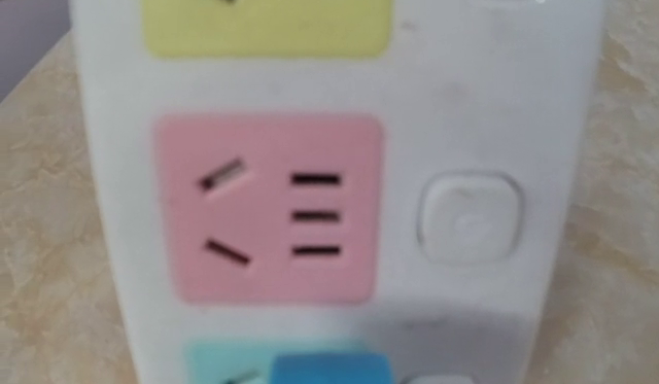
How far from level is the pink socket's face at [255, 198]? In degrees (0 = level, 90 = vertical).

55°

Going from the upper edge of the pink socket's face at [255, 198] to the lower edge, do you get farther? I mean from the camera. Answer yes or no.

Yes

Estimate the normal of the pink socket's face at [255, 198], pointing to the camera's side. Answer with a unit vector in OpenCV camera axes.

(0.02, 0.41, -0.91)

